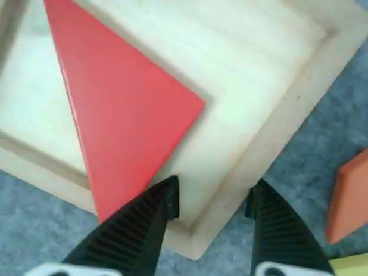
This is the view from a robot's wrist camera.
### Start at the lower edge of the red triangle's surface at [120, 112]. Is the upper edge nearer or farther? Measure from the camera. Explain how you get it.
Normal (right, down, forward): (-0.01, 0.26, -0.96)
Result: nearer

